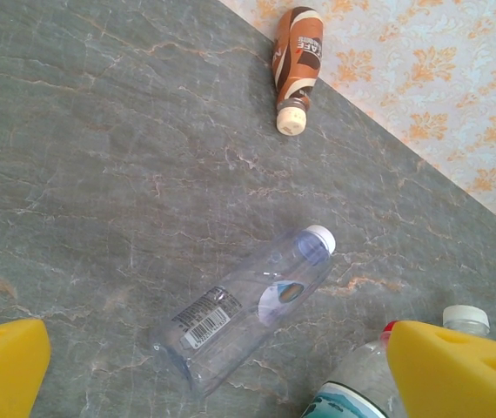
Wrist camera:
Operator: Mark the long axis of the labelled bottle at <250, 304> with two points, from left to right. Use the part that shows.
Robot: <167, 382> and <327, 230>
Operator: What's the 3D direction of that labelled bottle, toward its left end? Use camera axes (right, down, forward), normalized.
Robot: x=-0.63, y=0.44, z=-0.65
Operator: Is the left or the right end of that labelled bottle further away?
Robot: right
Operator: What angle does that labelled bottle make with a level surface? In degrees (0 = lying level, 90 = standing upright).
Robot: 0 degrees
